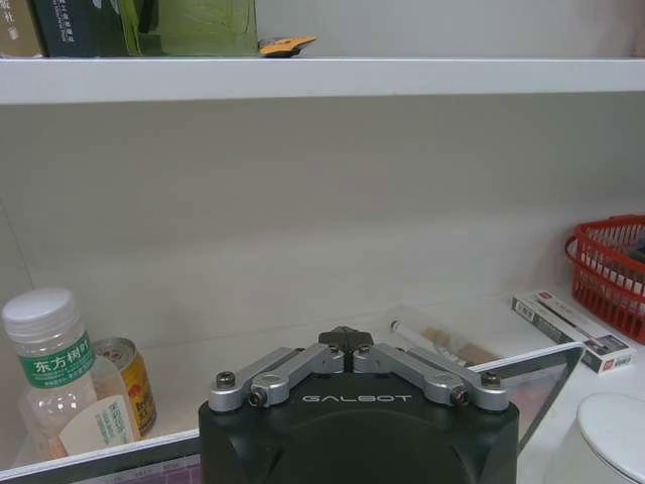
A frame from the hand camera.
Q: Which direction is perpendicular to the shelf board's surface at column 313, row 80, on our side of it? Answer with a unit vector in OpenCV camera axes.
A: (0.25, 0.46, -0.85)
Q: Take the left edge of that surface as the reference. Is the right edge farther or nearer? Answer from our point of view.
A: farther
